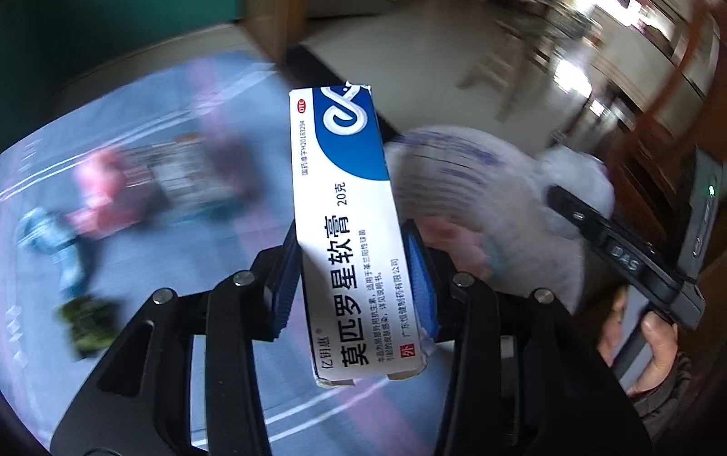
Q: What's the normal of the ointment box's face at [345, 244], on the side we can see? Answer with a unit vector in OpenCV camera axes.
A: [0.04, -0.23, -0.97]
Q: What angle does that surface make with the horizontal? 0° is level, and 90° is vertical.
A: 17°
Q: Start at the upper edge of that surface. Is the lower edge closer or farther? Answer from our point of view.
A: closer
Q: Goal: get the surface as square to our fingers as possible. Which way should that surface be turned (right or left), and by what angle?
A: turn it right by 1°
